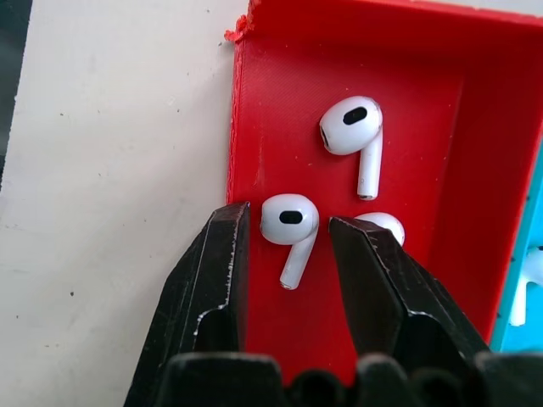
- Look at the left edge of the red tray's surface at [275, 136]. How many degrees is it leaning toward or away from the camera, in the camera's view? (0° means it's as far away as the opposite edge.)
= toward the camera by 5°
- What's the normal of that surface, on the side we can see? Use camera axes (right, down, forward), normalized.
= [0.08, 0.22, -0.97]
